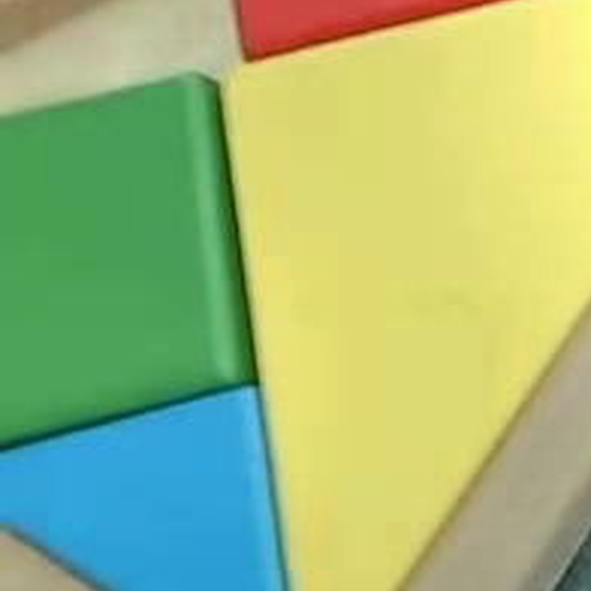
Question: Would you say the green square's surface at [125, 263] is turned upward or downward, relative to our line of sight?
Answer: up

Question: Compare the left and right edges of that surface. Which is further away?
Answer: left

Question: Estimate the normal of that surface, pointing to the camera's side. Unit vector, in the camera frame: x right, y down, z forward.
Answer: x=-0.47, y=-0.25, z=-0.85

